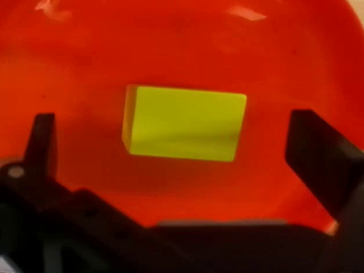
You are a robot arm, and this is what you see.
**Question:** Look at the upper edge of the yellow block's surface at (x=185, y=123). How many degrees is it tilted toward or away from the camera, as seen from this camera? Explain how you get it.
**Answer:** Normal (right, down, forward): (0.11, 0.44, -0.89)
Result: toward by 25°

